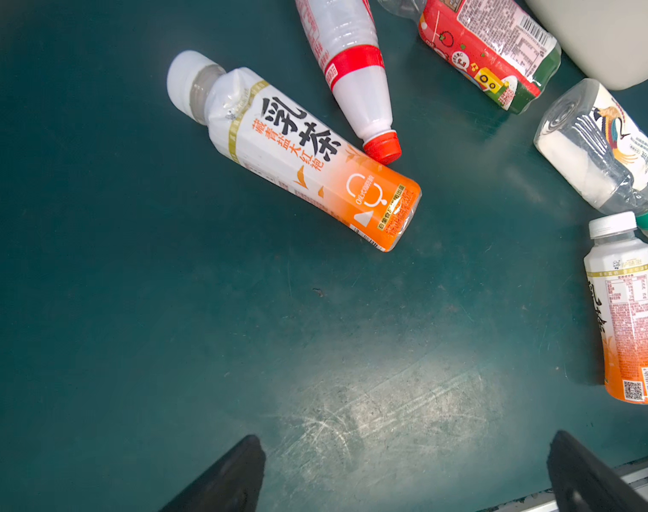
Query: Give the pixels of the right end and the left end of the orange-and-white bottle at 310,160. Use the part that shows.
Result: 407,224 and 169,67
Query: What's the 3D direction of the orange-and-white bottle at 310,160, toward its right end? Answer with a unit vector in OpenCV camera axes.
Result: x=0.86, y=0.50, z=-0.08
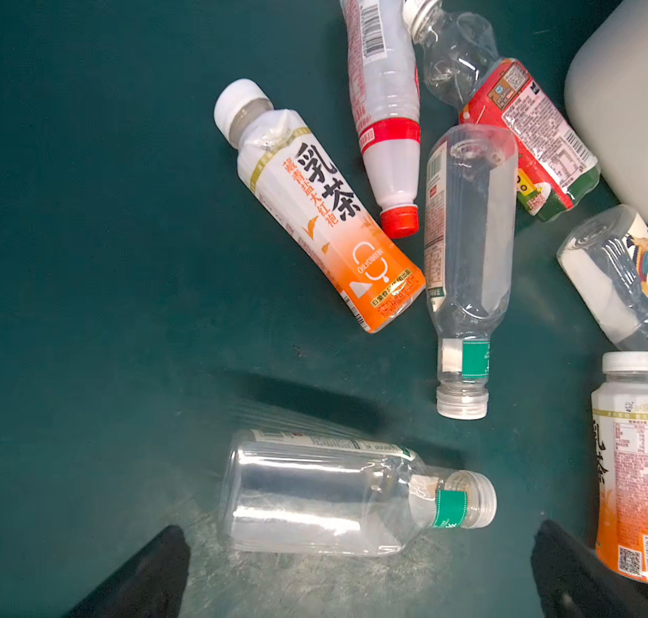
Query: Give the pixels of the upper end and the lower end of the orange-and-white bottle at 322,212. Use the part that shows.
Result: 225,88 and 400,312
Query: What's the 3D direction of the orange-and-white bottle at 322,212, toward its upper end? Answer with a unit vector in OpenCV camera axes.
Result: x=-0.65, y=-0.76, z=0.01
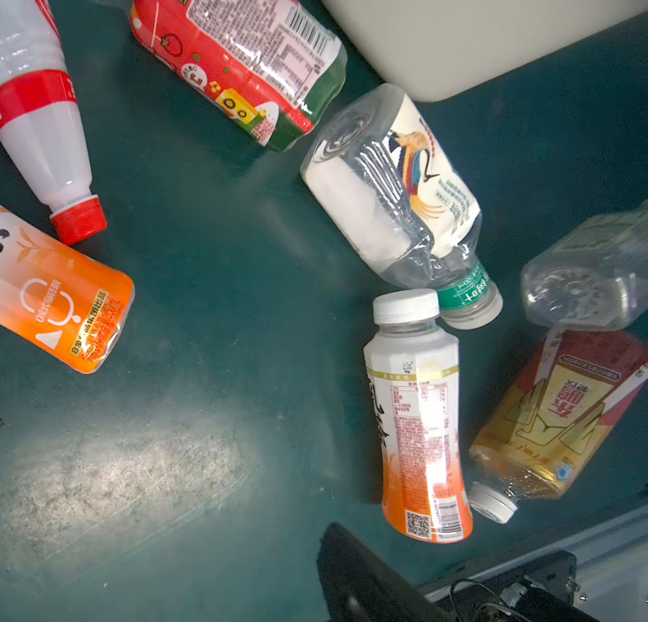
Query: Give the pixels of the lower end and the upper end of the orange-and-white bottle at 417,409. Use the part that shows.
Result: 428,541 and 406,290
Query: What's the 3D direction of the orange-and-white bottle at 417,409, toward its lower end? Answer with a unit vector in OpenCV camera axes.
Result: x=0.13, y=0.98, z=0.15
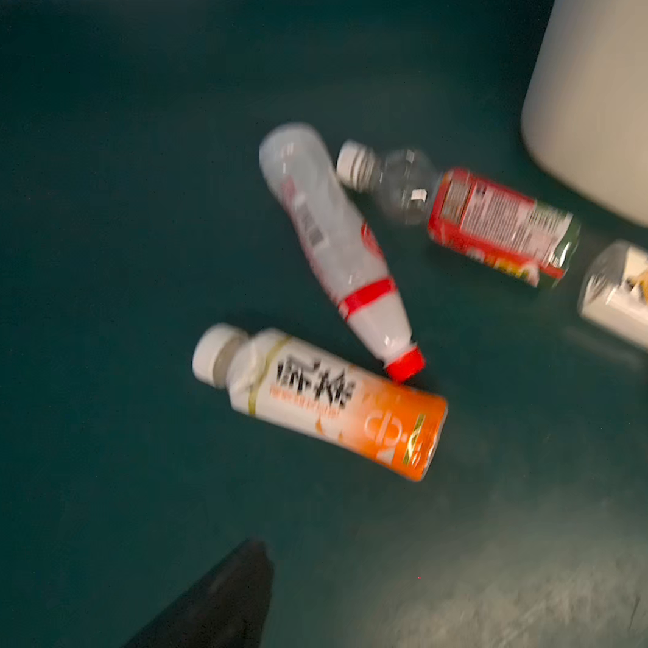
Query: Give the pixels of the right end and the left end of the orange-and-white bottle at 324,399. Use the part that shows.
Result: 436,447 and 197,343
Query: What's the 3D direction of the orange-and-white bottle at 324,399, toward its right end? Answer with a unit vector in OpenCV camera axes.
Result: x=0.88, y=0.39, z=-0.28
